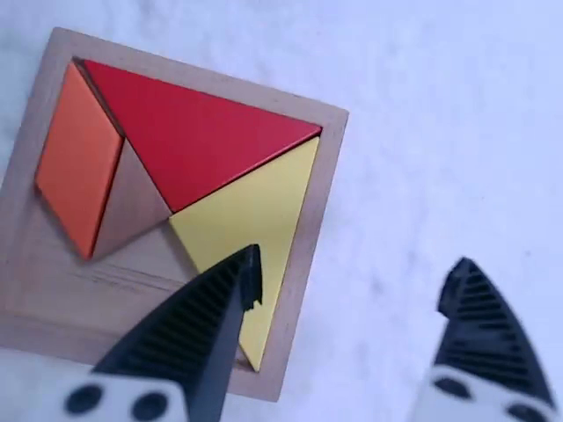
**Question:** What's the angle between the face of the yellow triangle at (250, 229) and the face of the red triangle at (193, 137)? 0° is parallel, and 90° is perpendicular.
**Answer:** 2 degrees

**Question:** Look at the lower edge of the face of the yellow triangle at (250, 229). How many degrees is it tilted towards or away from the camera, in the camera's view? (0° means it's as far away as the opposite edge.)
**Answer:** 1 degree towards

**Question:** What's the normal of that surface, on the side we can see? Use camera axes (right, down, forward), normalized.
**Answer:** (0.10, -0.07, -0.99)

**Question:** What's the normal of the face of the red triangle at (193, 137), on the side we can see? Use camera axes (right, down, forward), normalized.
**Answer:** (0.08, -0.10, -0.99)

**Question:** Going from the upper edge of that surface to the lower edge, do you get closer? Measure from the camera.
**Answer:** yes

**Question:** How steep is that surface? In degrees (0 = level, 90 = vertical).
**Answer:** 1 degree

